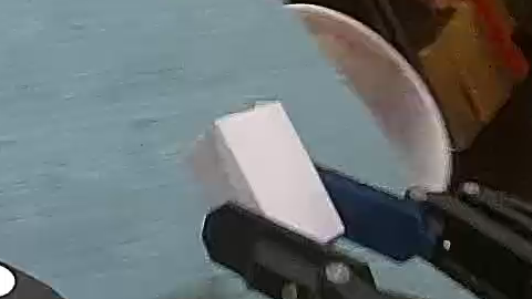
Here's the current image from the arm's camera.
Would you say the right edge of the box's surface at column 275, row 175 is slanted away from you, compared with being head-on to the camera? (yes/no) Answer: Yes
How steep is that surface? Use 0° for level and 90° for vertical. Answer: 6°
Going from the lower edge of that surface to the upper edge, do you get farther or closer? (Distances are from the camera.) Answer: Farther
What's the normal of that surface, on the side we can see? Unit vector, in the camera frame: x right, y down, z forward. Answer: (0.59, -0.51, -0.63)
